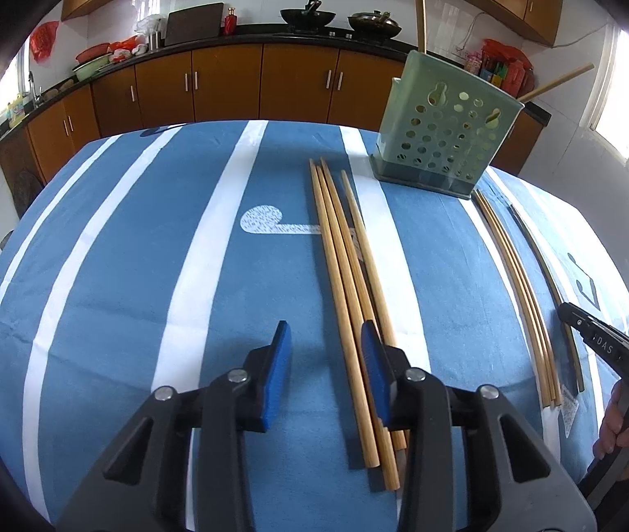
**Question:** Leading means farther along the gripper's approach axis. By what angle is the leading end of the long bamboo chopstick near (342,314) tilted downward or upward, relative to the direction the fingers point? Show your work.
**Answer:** Ends: upper (311,160); lower (372,467)
Axis, lower to upper (right, down, forward): (-0.12, -0.79, 0.60)
Fingers: (0.04, -0.26, 0.96)
Result: 38° up

